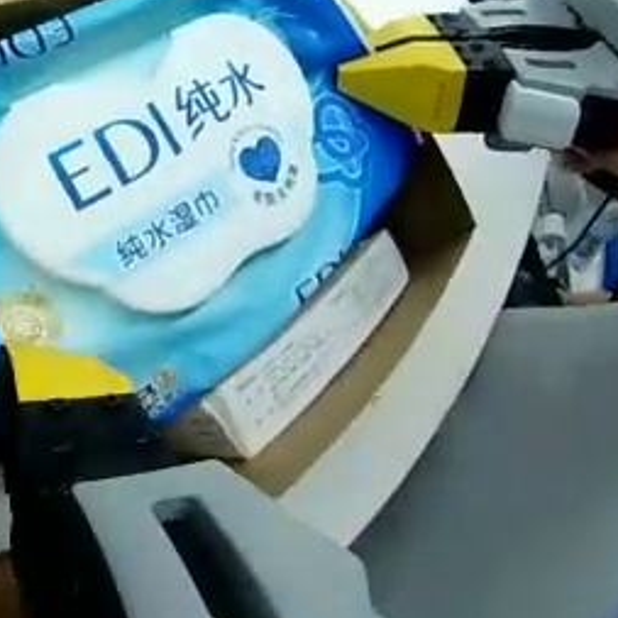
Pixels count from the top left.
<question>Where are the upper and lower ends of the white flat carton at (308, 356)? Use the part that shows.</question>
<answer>(399, 243) and (202, 456)</answer>
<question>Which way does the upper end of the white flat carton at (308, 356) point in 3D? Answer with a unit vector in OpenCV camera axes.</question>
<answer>[0.51, -0.51, 0.69]</answer>
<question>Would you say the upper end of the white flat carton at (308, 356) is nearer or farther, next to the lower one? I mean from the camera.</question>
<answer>farther</answer>
